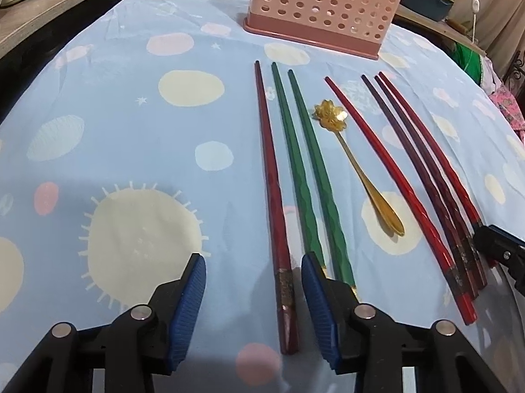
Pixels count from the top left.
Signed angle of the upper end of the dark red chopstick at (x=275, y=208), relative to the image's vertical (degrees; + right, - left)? -6
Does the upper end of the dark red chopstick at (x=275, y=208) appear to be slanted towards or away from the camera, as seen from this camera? away
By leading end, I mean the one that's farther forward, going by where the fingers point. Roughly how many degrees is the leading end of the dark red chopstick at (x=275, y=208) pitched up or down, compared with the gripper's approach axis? 38° up
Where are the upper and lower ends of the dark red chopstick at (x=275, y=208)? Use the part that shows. (x=256, y=61) and (x=290, y=355)
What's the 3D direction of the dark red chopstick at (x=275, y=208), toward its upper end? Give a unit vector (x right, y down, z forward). [-0.07, -0.82, 0.57]
